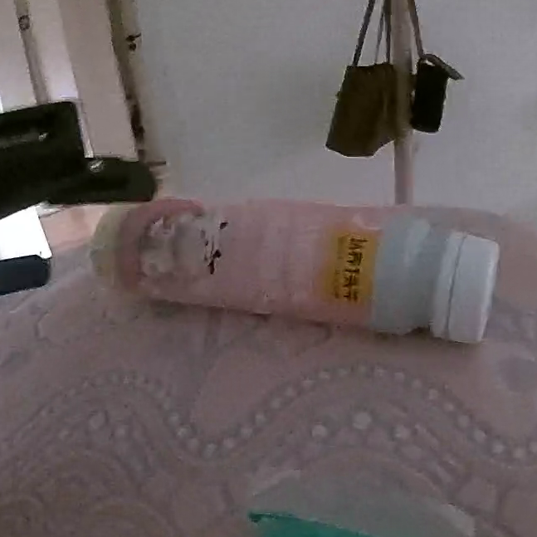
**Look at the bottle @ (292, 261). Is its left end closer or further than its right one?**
Further

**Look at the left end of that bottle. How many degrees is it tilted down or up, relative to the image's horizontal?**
Up by 6 deg

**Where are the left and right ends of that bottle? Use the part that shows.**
(91, 251) and (493, 295)

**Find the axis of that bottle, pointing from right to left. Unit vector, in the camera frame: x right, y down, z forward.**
[-0.92, -0.11, 0.38]

